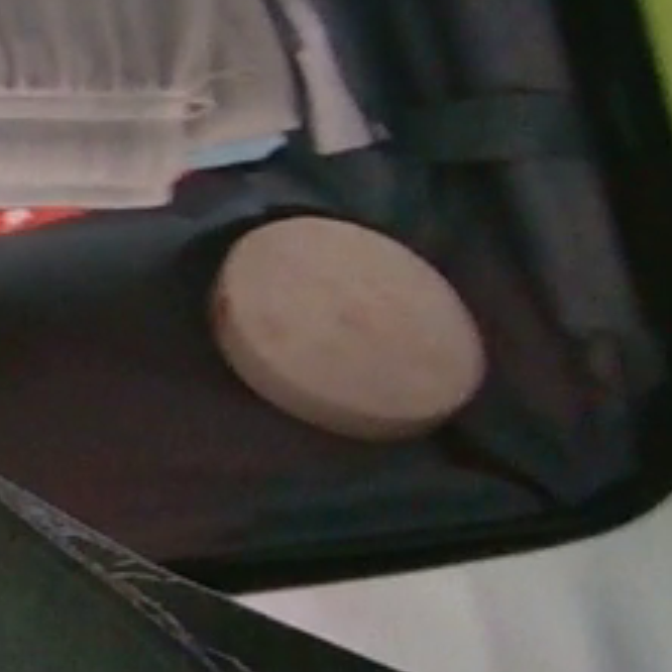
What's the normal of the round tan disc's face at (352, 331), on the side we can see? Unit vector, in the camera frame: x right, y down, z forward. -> (0.48, -0.54, -0.69)
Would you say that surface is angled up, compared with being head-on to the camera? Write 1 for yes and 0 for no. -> 1
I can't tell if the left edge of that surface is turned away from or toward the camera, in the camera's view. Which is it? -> toward the camera
